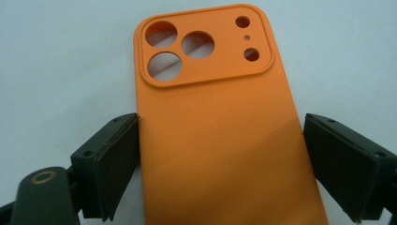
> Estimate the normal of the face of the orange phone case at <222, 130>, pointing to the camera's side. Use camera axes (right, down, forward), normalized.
(-0.02, -0.25, -0.97)
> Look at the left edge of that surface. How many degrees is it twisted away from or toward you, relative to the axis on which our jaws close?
1 degree away.
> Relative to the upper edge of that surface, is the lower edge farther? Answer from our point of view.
No.
